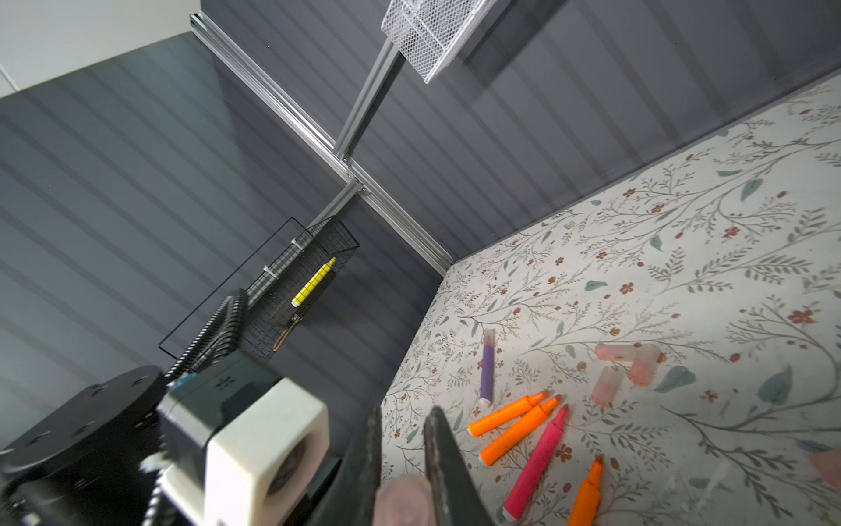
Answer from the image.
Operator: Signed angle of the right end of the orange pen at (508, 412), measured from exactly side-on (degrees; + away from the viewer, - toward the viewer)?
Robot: -26
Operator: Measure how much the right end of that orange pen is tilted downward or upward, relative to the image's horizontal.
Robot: 27° up
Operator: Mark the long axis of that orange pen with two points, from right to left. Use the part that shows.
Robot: (547, 392) and (470, 432)
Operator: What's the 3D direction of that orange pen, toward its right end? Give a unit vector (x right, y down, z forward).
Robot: x=0.69, y=-0.60, z=-0.41
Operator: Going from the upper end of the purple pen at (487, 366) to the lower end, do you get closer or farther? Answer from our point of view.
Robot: closer
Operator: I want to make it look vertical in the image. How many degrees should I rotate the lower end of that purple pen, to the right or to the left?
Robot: turn it 3° right
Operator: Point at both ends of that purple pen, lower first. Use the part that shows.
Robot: (485, 407) and (489, 328)
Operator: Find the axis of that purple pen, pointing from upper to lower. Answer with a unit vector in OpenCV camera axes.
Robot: x=-0.23, y=0.52, z=-0.83
